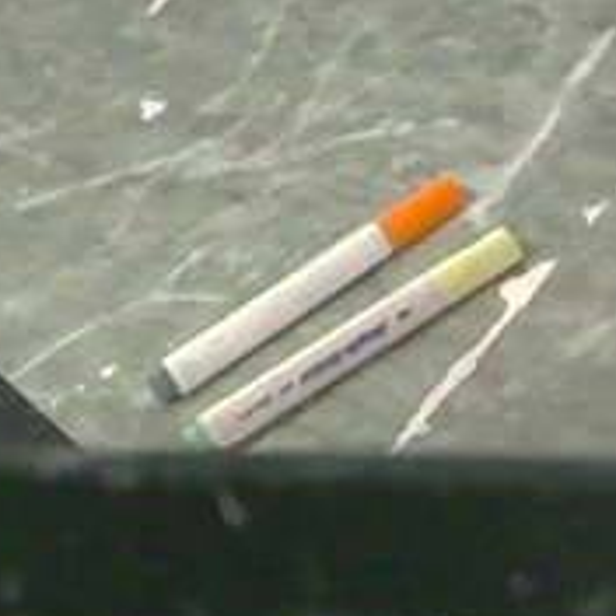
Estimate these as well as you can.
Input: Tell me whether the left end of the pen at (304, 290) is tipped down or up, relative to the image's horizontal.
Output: Down.
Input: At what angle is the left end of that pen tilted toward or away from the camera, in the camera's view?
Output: Toward the camera by 15 degrees.
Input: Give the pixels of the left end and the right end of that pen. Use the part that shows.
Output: (153, 392) and (459, 185)
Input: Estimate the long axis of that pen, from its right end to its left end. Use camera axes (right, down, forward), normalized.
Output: [-0.79, 0.56, -0.24]
